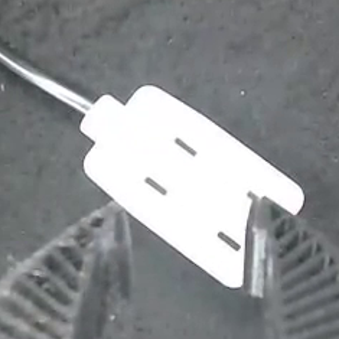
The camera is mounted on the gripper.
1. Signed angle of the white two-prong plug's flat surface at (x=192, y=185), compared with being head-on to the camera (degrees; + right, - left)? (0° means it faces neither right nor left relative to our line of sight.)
0
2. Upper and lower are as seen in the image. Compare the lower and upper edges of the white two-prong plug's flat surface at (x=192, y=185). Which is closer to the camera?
Lower.
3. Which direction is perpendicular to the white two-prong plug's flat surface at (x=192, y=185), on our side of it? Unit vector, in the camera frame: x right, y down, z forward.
x=-0.03, y=-0.18, z=-0.98
